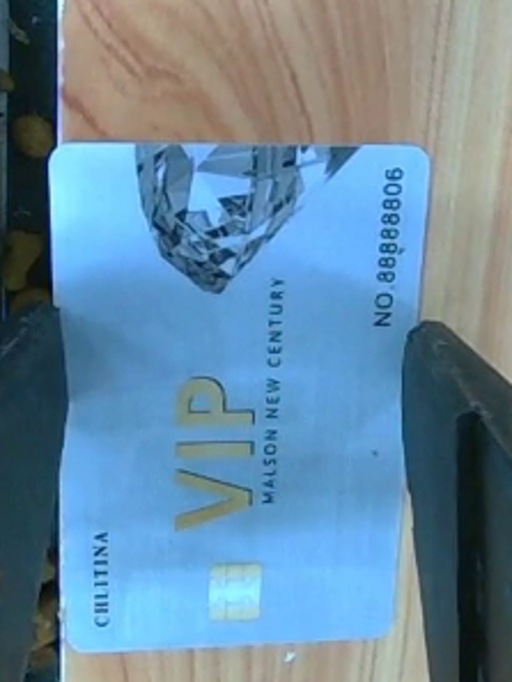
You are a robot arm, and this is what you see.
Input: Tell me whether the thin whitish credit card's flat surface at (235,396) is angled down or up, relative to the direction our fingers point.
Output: Up.
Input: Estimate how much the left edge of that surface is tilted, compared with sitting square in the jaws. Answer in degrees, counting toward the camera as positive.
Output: 7
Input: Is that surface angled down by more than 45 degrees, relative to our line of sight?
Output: No.
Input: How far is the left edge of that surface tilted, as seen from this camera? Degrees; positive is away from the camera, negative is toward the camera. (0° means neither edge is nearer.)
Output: -5
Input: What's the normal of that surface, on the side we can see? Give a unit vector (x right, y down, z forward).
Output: x=0.09, y=0.41, z=-0.91
